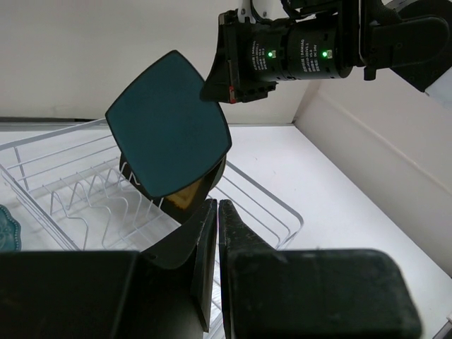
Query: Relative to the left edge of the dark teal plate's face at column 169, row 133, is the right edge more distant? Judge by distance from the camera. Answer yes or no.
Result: No
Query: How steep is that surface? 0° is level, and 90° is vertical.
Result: 71 deg
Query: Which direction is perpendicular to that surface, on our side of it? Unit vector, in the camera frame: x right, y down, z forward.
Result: (-0.38, 0.14, -0.91)
